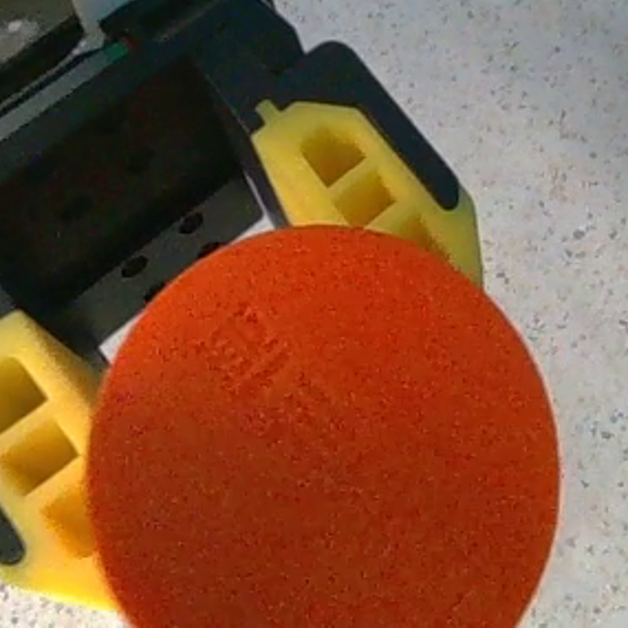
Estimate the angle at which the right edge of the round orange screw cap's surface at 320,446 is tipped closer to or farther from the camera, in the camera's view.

farther by 3°

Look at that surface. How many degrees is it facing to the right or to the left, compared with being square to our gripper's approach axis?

right by 6°

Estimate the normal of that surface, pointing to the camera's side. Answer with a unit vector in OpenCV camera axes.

x=0.04, y=-0.04, z=-1.00

